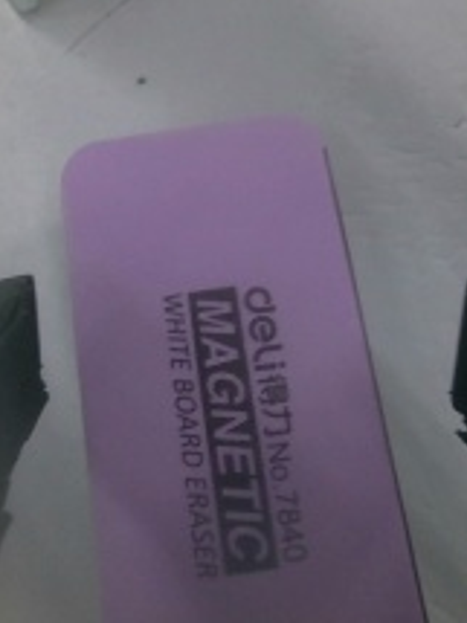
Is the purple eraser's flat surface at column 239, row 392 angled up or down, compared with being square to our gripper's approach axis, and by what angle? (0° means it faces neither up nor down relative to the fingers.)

Up by 33 deg

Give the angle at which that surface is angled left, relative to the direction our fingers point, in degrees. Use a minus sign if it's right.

4

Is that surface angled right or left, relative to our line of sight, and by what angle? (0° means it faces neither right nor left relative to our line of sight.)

Right by 2 deg

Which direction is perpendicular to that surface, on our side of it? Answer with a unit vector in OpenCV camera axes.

x=0.02, y=-0.20, z=-0.98

